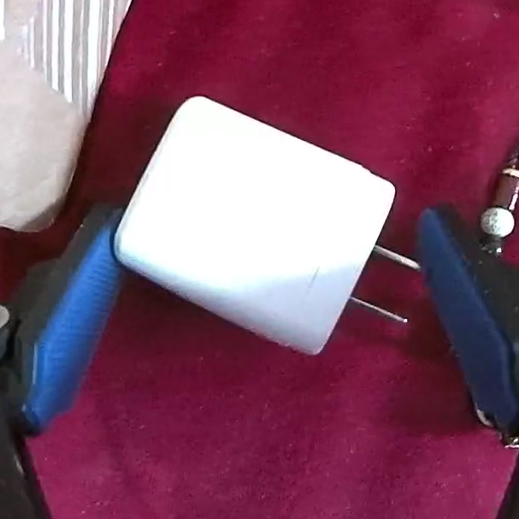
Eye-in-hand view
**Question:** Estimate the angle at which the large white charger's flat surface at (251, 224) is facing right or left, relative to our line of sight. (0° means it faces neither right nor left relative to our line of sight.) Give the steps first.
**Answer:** Normal (right, down, forward): x=-0.02, y=0.00, z=-1.00
Result: 2° left

